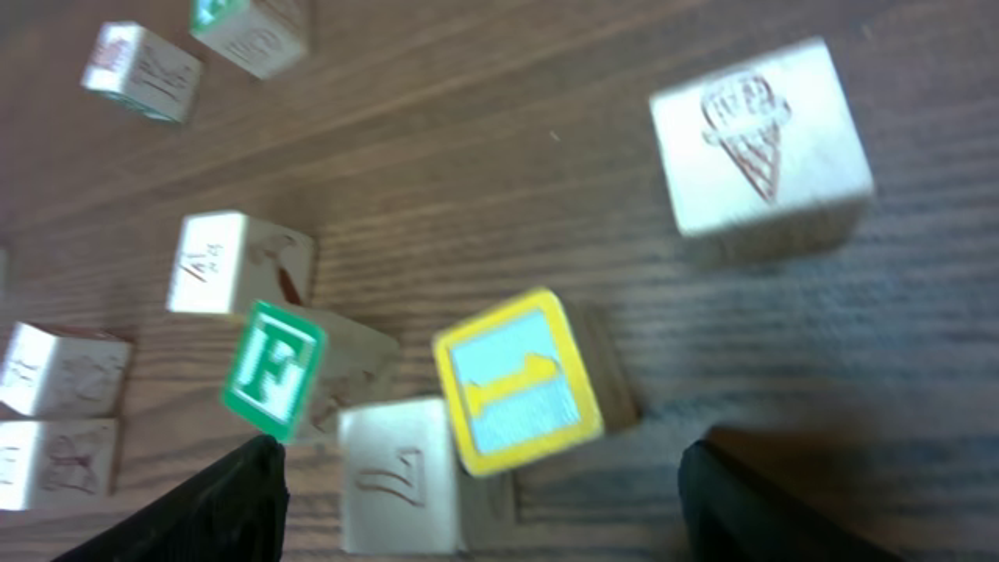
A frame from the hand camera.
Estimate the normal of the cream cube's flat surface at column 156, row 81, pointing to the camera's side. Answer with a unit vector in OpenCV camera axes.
(0.85, 0.27, -0.45)

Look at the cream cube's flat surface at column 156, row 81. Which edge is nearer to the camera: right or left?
Left

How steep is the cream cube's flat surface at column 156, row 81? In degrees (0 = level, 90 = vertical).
87°

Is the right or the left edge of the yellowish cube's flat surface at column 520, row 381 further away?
Left

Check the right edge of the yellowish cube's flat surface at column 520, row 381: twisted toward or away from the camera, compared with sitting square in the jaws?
Toward

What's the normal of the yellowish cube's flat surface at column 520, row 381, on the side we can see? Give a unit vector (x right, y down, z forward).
(-0.45, -0.21, -0.87)

